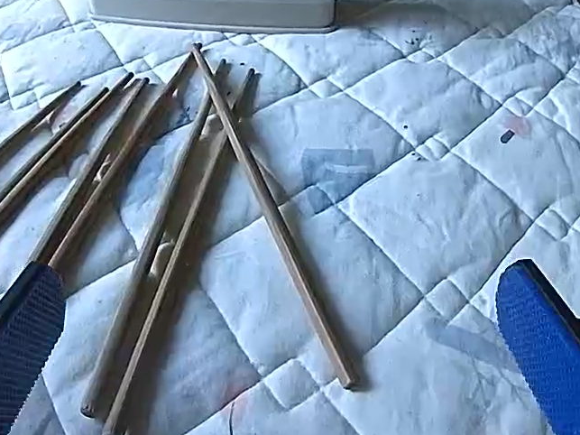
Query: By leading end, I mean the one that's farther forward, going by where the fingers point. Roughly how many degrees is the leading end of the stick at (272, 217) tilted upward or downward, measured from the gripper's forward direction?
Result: upward by 26 degrees
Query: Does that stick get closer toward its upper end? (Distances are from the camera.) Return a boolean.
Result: false
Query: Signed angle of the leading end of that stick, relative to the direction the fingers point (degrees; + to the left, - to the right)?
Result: 22
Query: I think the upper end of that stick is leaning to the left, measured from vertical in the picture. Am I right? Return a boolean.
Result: true
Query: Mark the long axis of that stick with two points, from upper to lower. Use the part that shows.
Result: (194, 45) and (353, 387)
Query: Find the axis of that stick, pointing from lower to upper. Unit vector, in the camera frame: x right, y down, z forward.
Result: x=-0.36, y=-0.73, z=0.57
